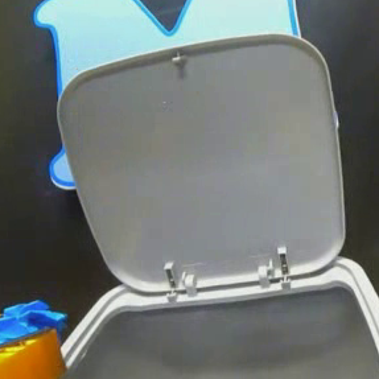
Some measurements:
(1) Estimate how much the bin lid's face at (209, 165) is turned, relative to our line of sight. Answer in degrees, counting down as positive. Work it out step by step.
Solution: Normal (right, down, forward): [-0.14, 0.37, -0.92]
Result: 18
